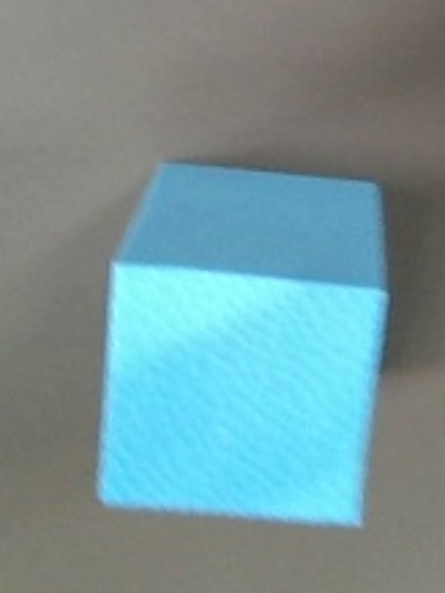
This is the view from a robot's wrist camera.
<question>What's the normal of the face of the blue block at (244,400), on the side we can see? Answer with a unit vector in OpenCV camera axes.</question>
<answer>x=-0.10, y=0.41, z=-0.91</answer>
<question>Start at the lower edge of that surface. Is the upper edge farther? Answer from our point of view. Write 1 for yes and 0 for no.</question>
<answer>0</answer>
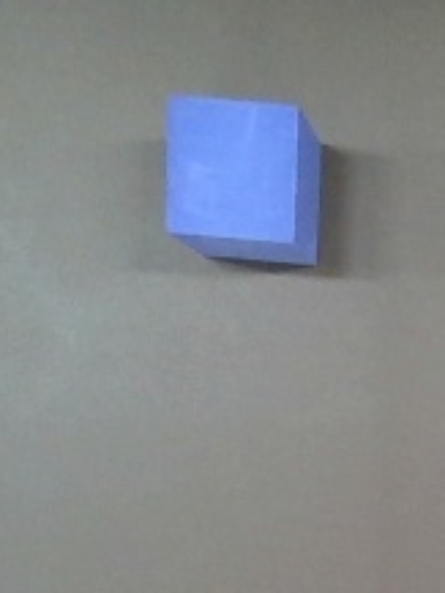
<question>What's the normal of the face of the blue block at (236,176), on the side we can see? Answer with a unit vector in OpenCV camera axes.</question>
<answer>x=-0.24, y=-0.09, z=-0.97</answer>
